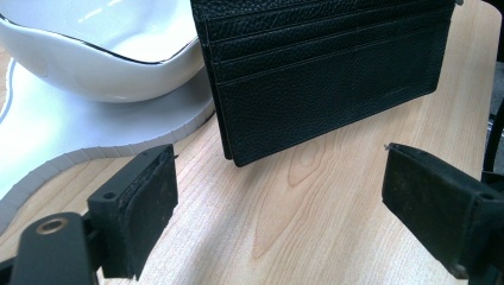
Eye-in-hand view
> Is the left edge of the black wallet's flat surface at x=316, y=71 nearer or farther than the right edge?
nearer
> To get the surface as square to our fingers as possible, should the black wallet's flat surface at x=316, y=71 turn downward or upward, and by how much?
turn it up by 11°
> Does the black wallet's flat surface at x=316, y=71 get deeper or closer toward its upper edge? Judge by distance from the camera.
closer
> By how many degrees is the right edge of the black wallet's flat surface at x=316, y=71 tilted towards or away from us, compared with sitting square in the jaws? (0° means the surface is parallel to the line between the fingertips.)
away by 23°
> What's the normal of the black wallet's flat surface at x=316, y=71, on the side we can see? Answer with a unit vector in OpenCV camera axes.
x=0.40, y=0.44, z=-0.81
